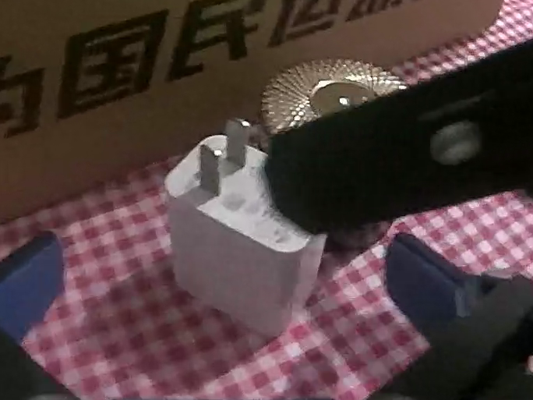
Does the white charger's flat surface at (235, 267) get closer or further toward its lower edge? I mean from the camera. further
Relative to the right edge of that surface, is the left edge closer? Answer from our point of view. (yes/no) no
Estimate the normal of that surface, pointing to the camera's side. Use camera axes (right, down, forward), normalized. x=-0.52, y=0.64, z=-0.57
